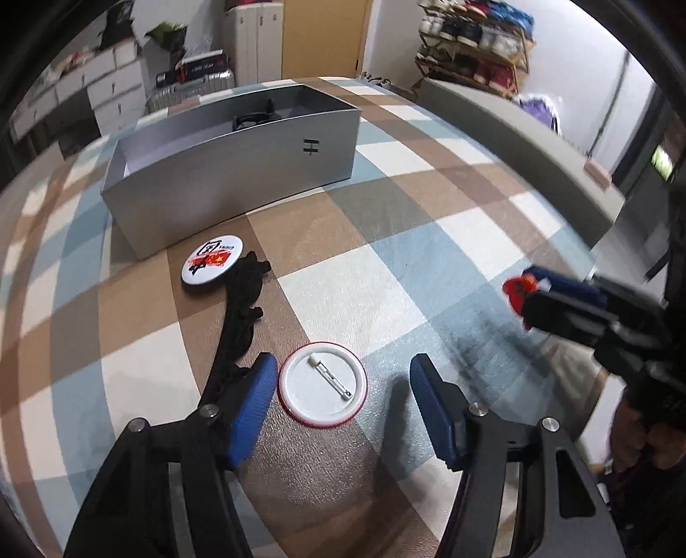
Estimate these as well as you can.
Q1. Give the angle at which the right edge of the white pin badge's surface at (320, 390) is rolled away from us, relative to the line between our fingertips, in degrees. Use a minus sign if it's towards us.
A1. 6

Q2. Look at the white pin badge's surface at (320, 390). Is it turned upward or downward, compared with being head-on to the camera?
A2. upward

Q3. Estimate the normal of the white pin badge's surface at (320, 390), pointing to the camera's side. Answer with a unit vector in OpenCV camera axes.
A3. [0.11, -0.59, -0.80]

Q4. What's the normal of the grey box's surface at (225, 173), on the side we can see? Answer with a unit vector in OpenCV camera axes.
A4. [0.55, 0.72, -0.43]

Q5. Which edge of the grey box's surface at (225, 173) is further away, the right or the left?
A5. the right edge

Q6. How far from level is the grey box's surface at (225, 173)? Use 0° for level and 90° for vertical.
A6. 90°

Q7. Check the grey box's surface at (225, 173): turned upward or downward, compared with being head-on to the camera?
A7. downward

